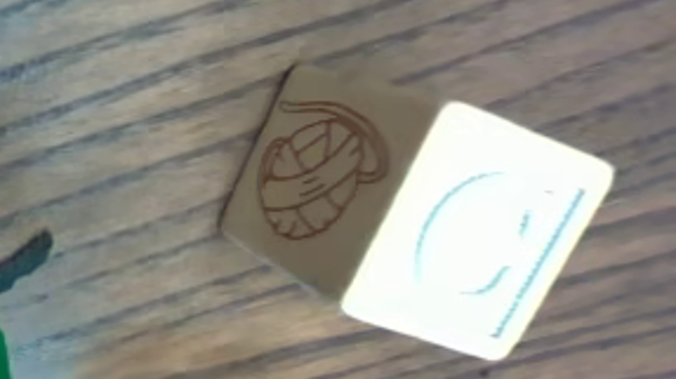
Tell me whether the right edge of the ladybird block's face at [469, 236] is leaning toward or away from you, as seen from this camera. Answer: Away.
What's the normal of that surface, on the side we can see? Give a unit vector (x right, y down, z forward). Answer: [0.59, 0.29, -0.75]
